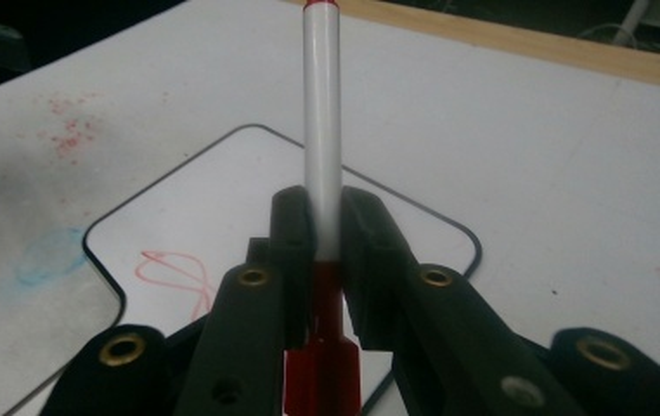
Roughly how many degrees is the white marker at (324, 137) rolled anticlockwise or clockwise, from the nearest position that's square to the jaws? 1 degree anticlockwise
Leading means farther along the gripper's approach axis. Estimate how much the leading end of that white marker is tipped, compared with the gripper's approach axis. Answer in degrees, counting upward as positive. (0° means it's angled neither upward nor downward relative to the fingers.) 67
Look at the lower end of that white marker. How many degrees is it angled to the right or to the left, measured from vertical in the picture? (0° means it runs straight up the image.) 1 degree to the right
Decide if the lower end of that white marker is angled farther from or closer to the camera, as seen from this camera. Closer to the camera
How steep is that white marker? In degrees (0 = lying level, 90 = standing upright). 37 degrees
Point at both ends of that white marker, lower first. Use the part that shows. (326, 260) and (321, 0)
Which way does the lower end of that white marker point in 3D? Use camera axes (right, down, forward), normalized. [0.02, 1.00, -0.08]
